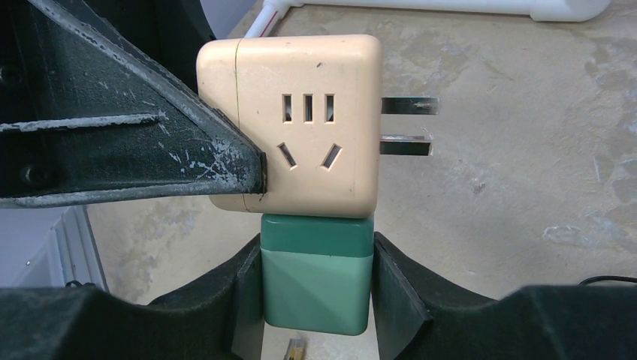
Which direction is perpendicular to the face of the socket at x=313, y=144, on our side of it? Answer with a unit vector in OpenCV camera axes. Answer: x=-0.14, y=0.17, z=-0.98
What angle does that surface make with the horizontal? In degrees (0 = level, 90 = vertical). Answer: 40 degrees.
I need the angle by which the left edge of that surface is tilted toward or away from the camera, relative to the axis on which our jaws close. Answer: 7 degrees away from the camera.
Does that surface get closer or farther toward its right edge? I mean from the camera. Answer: Closer.
